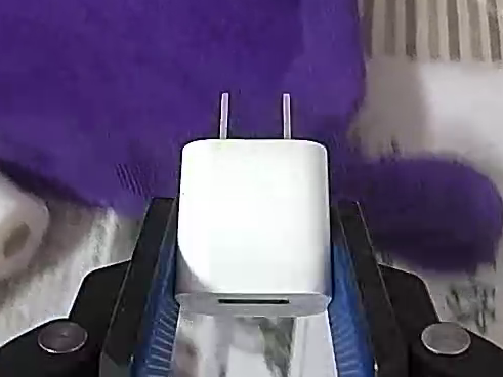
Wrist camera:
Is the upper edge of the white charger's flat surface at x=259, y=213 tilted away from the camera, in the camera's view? Yep.
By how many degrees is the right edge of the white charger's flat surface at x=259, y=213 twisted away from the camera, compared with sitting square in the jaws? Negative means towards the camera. -2
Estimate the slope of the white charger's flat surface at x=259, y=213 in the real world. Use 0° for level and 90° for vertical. 3 degrees.
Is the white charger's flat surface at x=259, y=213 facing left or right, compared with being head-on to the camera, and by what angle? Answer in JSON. {"direction": "left", "degrees": 1}
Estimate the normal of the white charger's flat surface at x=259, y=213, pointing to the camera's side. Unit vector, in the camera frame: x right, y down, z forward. [-0.03, -0.39, -0.92]
